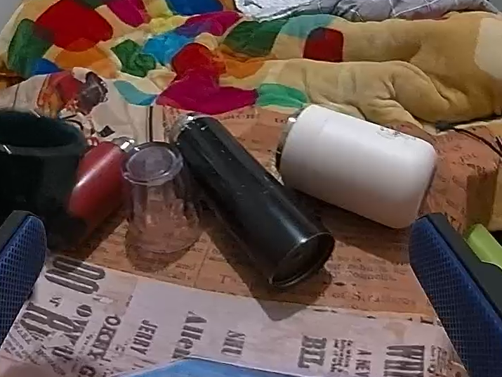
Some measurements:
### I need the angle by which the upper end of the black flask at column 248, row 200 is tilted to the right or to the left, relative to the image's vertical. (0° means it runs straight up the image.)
left by 39°

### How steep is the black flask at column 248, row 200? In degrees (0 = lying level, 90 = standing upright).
1°

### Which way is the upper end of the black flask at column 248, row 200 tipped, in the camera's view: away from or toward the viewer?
away

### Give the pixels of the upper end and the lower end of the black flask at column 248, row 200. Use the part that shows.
column 185, row 122 and column 312, row 277

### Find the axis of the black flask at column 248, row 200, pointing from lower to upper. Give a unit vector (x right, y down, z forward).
(-0.51, -0.61, 0.60)

